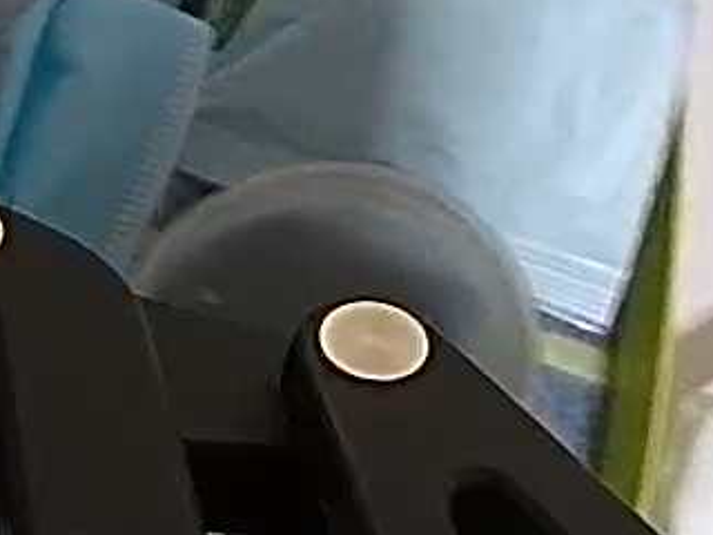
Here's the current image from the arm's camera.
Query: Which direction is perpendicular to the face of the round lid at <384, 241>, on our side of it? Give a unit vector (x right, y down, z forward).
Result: (0.09, -0.22, -0.97)
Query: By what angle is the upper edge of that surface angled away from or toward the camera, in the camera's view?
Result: 14 degrees away
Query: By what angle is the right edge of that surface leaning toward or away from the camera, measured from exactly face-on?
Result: 6 degrees away
